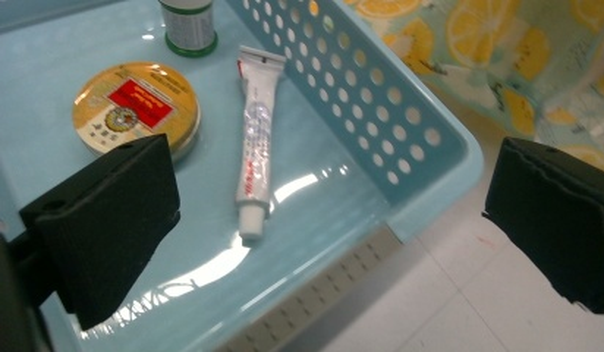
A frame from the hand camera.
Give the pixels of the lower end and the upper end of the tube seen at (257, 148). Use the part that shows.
(251, 244) and (262, 48)
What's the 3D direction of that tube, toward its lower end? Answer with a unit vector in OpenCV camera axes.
x=0.01, y=0.90, z=-0.43
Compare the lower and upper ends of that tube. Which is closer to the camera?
Lower.
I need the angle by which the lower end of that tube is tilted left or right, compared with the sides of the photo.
Left by 3 degrees.
